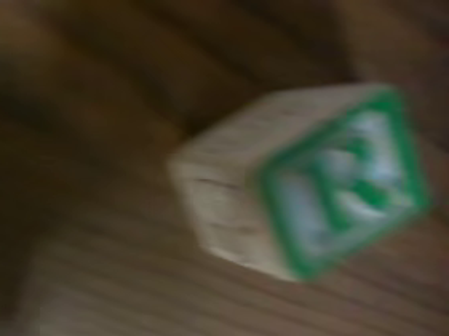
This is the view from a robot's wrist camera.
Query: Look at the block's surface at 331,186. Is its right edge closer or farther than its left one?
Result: Farther.
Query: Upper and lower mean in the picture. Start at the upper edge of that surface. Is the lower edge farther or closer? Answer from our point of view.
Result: Farther.
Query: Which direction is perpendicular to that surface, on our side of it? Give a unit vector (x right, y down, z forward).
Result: (0.53, 0.08, -0.85)
